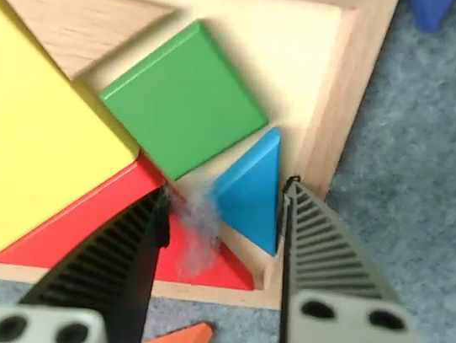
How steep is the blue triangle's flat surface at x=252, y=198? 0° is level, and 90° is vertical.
4°
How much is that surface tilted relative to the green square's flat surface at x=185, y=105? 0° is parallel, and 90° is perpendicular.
3°
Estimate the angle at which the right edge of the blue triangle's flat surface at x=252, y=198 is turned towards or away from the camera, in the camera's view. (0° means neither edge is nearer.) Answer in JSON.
{"direction": "away", "degrees": 5}
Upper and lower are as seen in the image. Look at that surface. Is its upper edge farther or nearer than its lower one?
nearer
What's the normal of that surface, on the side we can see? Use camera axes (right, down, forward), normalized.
(0.02, 0.52, -0.85)
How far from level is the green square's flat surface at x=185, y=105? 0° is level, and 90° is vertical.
2°
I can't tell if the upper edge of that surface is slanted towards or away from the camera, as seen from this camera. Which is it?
towards
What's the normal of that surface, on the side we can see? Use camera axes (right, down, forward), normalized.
(0.07, 0.54, -0.84)
